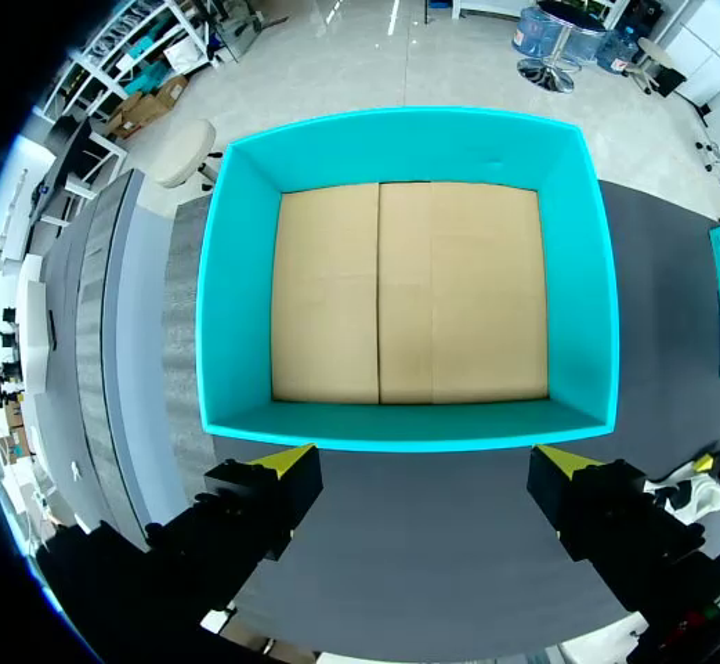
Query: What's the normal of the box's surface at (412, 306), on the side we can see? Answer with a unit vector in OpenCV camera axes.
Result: (-0.21, -0.03, -0.98)
